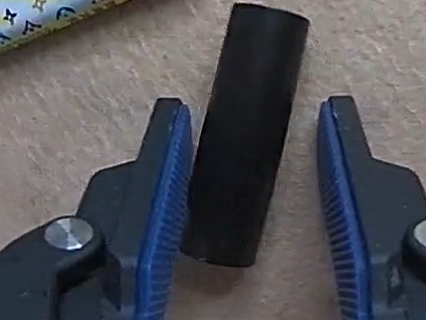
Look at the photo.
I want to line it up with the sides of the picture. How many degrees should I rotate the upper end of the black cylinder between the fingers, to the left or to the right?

Turn it left by 12 degrees.

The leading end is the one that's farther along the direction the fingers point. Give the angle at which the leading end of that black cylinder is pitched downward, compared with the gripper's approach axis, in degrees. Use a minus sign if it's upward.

-63

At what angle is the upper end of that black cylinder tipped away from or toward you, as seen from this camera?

Toward by 4 degrees.

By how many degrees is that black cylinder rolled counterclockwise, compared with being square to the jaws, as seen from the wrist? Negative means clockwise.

-13

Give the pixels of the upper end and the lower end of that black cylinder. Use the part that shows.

(x=268, y=6) and (x=214, y=265)

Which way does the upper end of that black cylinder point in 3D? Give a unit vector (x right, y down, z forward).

x=0.20, y=-0.97, z=-0.11

